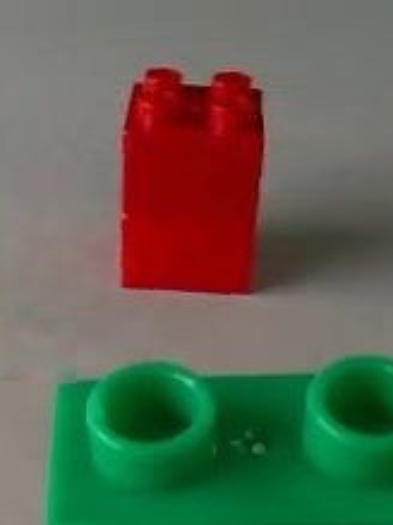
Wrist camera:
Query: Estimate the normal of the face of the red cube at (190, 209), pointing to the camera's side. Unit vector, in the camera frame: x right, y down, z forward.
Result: x=-0.08, y=0.39, z=-0.92
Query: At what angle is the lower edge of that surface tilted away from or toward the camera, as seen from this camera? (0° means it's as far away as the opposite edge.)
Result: 20° away from the camera
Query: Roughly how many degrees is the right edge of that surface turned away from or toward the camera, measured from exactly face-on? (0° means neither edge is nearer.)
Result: 5° toward the camera
